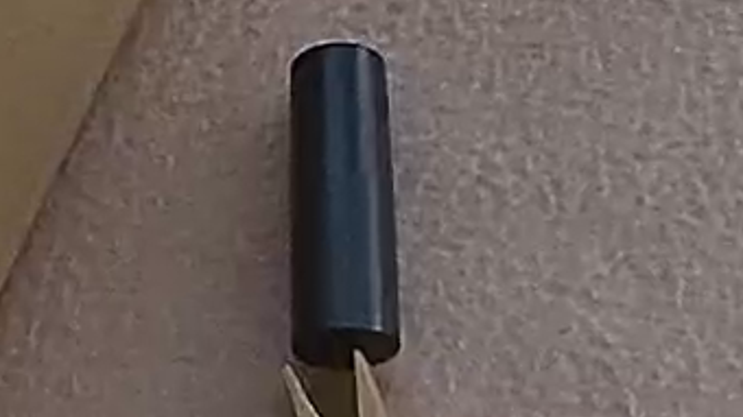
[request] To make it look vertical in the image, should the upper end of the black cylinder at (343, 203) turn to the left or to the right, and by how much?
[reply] turn it right by 1 degree
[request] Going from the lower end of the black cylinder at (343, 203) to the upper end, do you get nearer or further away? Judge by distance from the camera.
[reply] further away
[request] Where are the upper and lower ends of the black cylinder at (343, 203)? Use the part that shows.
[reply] (338, 42) and (346, 365)
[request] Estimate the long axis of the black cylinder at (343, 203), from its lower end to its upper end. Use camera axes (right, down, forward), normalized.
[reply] x=-0.03, y=-0.89, z=0.46
